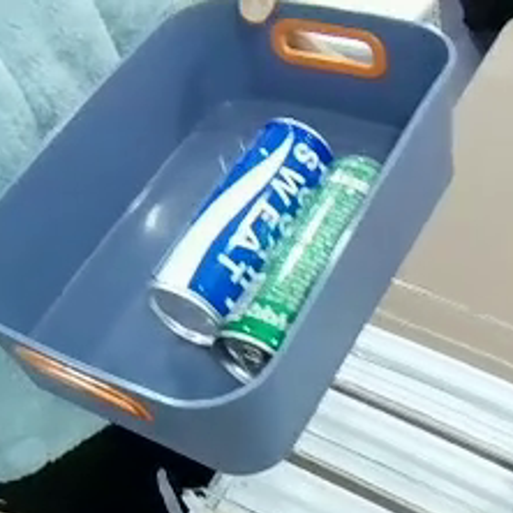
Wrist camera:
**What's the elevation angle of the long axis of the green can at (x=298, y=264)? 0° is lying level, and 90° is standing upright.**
0°.

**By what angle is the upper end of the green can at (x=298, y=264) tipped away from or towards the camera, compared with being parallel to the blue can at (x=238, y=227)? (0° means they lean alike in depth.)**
Away from the camera by 1°.

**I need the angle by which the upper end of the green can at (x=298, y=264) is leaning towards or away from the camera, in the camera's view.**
Away from the camera by 31°.

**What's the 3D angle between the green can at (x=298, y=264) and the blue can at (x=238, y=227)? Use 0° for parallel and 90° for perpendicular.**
2°.

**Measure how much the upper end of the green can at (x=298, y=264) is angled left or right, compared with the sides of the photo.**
Right by 32°.

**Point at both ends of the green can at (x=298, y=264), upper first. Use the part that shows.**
(x=367, y=155) and (x=230, y=373)

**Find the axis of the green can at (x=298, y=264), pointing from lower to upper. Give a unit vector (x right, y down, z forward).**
(0.47, -0.73, 0.49)

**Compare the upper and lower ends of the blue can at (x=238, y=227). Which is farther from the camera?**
The upper end.

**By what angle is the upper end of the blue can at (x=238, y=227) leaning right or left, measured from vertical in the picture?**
Right by 36°.

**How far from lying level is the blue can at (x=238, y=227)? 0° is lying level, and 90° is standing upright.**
0°.

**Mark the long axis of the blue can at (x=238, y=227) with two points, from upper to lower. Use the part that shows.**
(x=311, y=128) and (x=167, y=327)

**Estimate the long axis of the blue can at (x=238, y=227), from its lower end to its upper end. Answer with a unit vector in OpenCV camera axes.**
(0.50, -0.72, 0.48)

